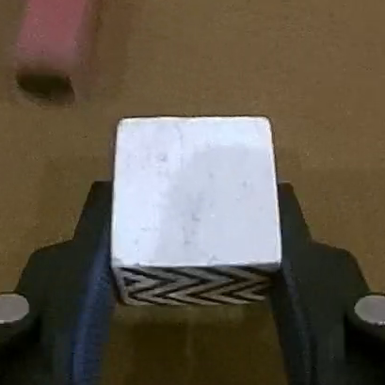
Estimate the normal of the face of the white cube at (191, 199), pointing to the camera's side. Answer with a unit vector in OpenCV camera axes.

x=0.01, y=-0.46, z=-0.89

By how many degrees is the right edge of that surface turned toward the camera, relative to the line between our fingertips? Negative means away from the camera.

0

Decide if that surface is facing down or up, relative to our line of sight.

up

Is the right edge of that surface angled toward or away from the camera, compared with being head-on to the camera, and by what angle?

0 degrees

